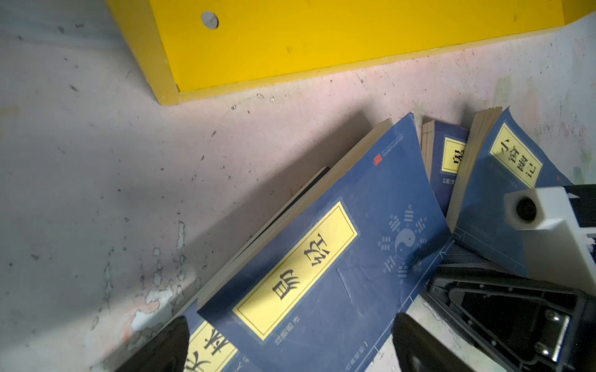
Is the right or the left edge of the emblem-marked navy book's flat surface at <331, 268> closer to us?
The left edge
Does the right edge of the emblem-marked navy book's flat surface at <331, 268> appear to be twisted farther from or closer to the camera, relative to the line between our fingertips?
Farther from the camera
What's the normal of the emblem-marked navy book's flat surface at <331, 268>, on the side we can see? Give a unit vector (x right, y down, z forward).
x=0.43, y=0.04, z=-0.90
